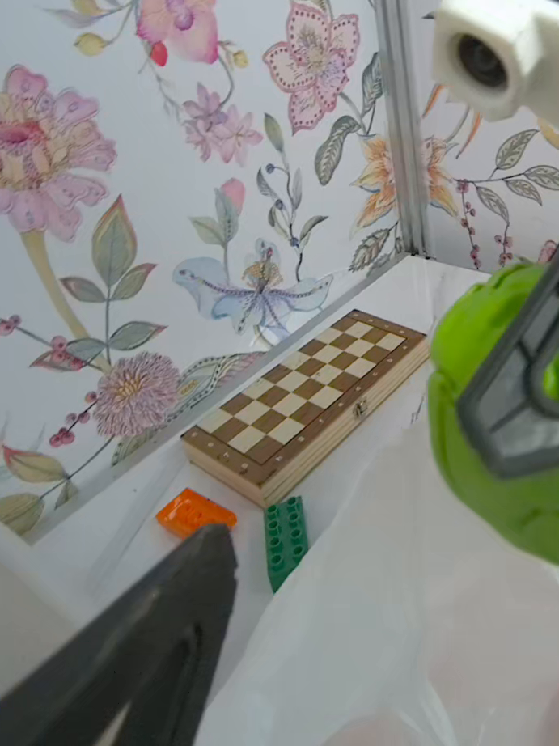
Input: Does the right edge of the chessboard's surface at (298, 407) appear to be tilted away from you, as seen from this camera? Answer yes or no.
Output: No
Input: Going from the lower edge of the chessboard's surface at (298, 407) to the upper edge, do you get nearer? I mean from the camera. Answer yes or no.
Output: No
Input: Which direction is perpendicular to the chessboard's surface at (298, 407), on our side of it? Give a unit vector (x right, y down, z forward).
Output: (-0.23, -0.79, -0.57)
